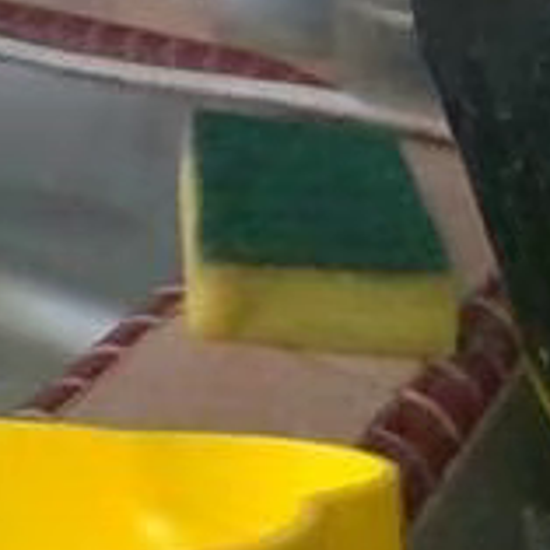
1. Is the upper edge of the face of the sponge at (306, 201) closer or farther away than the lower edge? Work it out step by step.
Normal (right, down, forward): x=0.05, y=-0.87, z=-0.50
Result: Farther away.
